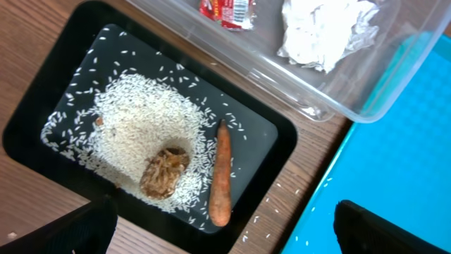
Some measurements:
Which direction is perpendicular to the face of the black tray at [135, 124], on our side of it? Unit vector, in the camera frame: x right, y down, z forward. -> [0.07, 0.08, -0.99]
